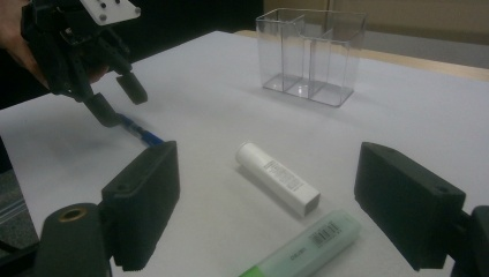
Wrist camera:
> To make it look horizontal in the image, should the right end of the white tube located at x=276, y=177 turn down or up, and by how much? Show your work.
Ends: right x=315, y=207; left x=239, y=148
Result: Turn it 38° up.
